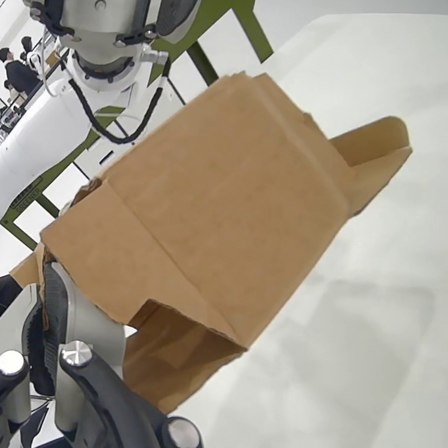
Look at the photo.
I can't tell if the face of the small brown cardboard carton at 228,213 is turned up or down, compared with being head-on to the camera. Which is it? up
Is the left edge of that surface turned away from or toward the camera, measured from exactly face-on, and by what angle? toward by 45°
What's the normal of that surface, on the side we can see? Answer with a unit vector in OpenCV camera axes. (0.66, -0.28, -0.69)
